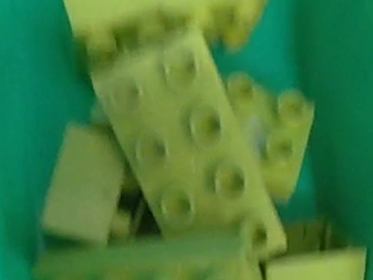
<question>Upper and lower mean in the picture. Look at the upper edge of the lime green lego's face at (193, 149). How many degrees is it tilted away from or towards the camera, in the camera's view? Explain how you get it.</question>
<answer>Normal (right, down, forward): [-0.05, -0.11, -0.99]
Result: 6° away from the camera</answer>
